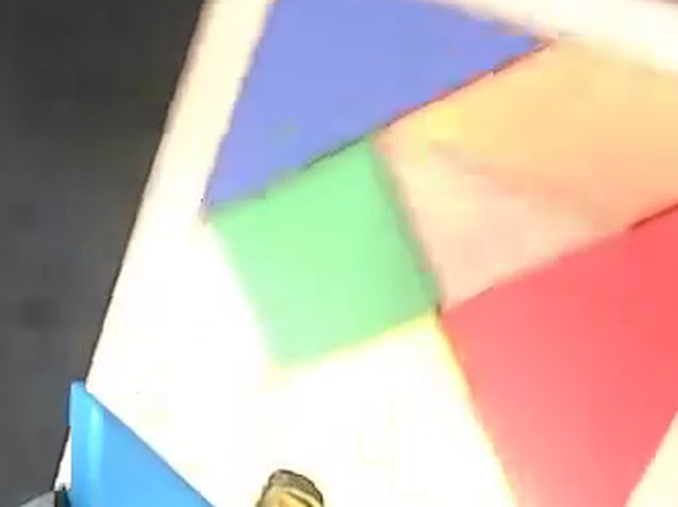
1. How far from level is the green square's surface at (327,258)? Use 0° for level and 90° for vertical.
0 degrees
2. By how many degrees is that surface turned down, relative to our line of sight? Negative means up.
12
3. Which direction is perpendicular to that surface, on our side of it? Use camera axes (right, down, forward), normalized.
(0.09, 0.20, -0.98)
